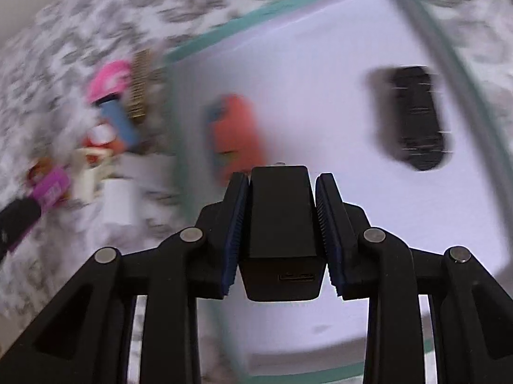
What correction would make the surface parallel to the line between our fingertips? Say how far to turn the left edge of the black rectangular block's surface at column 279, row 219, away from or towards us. turn it 1° away from us
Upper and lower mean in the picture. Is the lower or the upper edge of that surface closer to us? the lower edge
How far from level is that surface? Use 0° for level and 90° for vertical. 46°
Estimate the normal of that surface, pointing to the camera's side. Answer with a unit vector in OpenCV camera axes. x=-0.02, y=-0.73, z=-0.68
